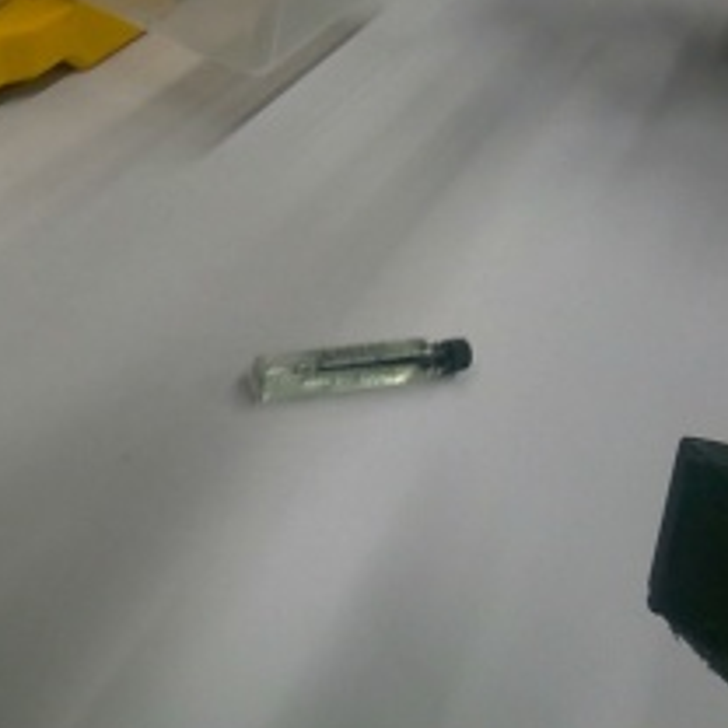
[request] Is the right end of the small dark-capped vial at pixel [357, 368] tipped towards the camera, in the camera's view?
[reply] No.
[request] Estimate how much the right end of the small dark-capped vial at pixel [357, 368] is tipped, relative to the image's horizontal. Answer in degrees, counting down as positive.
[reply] -6
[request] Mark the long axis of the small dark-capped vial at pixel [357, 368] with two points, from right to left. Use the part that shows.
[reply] [471, 356] and [249, 380]
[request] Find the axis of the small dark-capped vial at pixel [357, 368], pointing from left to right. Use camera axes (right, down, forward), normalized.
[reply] (0.93, -0.09, 0.35)
